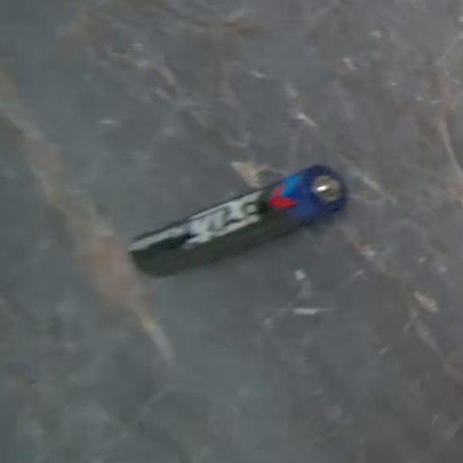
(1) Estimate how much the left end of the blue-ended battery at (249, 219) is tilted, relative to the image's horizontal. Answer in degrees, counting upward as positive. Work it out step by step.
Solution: Ends: left (135, 264); right (343, 183)
Result: -21
